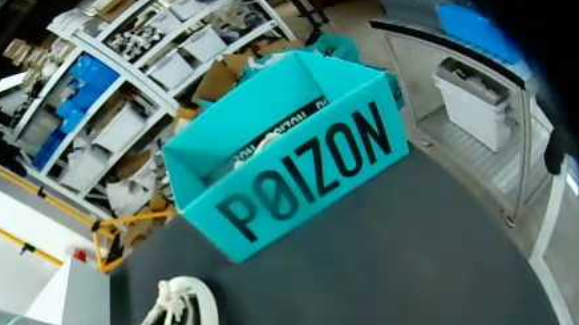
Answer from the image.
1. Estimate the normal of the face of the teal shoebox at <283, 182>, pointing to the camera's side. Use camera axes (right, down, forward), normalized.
x=0.39, y=0.41, z=-0.83
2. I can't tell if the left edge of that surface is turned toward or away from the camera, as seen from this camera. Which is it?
toward
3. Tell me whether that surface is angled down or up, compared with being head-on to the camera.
down
